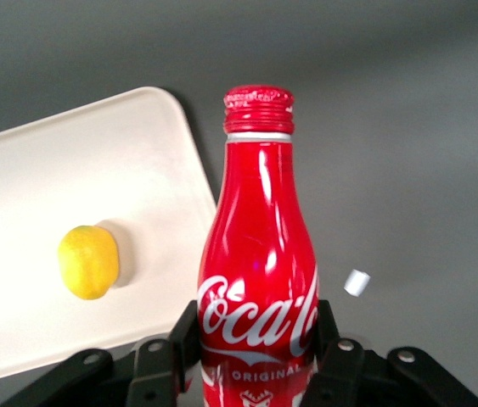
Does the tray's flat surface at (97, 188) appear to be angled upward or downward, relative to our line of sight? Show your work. Normal (right, down, forward): x=-0.11, y=0.22, z=-0.97
Result: downward
